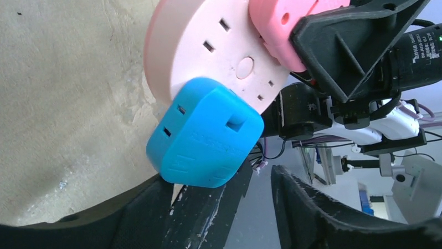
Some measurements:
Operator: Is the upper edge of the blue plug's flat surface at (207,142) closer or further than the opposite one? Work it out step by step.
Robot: Normal (right, down, forward): x=0.60, y=0.45, z=-0.66
Result: Closer.
